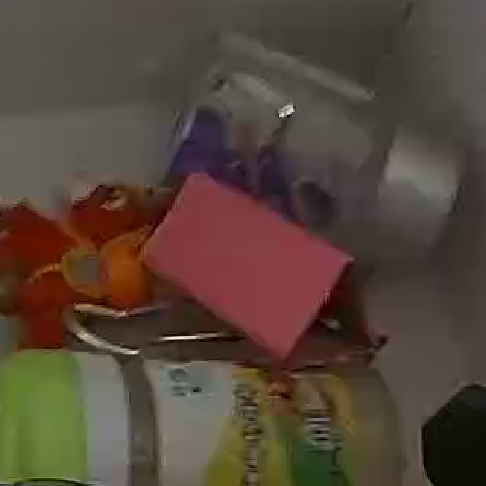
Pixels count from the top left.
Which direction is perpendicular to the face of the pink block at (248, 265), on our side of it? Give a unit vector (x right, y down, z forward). [-0.51, -0.40, -0.76]
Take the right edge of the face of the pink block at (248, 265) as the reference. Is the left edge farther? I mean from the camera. yep
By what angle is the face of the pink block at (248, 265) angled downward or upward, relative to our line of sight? 26 degrees upward
